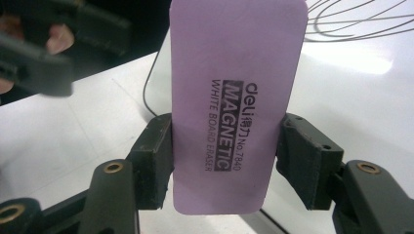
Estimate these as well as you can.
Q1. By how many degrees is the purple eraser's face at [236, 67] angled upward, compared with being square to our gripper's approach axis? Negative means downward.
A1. -7

